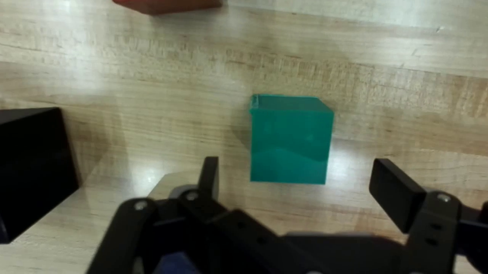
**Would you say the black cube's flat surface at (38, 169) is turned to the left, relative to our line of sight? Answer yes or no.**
no

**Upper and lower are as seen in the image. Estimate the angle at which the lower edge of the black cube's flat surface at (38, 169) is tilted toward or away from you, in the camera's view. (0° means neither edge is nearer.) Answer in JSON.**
{"direction": "toward", "degrees": 3}

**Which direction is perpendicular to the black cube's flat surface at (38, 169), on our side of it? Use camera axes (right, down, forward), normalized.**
x=1.00, y=-0.07, z=-0.05

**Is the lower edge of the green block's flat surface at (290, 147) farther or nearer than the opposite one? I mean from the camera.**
farther

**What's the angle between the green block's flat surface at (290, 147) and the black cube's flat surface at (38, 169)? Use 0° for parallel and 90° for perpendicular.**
90°

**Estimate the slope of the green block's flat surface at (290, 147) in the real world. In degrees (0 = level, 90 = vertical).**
1°

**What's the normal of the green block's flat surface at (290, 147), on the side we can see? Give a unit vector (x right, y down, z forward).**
x=-0.04, y=0.27, z=-0.96

